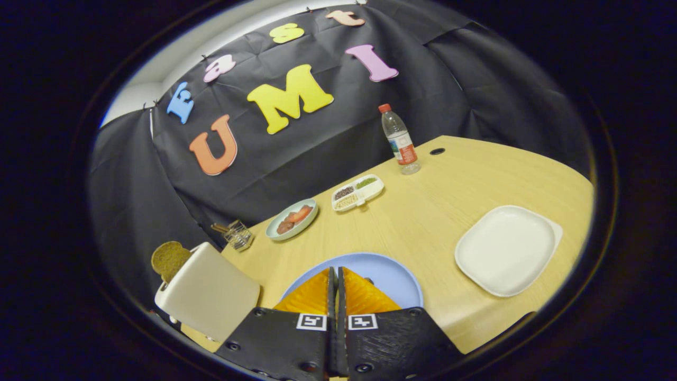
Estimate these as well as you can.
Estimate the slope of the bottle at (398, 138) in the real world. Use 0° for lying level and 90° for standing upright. 83 deg
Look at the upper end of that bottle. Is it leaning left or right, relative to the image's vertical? Left
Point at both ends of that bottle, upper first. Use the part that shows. (382, 104) and (412, 173)
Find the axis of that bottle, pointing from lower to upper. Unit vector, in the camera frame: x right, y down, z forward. x=-0.39, y=-0.88, z=-0.26
